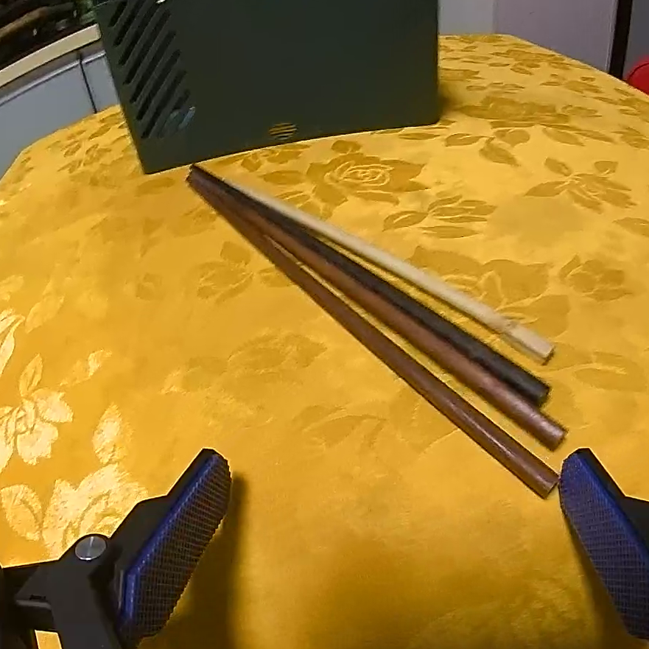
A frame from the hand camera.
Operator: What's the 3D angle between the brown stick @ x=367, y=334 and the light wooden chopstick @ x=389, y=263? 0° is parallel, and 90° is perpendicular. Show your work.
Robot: Ends: right x=551, y=490; left x=186, y=176
Axis, left to right (right, down, forward): (0.57, 0.53, -0.63)
Other ends: right x=552, y=353; left x=224, y=179
Other axis, left to right: (0.67, 0.46, -0.58)
Result: 7 degrees
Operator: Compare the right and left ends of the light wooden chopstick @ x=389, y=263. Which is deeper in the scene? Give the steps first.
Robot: Ends: right x=552, y=353; left x=224, y=179
Axis, left to right (right, down, forward): (0.67, 0.46, -0.58)
Result: The left end
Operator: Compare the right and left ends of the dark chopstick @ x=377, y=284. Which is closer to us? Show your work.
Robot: Ends: left x=205, y=174; right x=546, y=398
Axis, right to left (right, down, forward): (-0.61, -0.49, 0.62)
Result: The right end
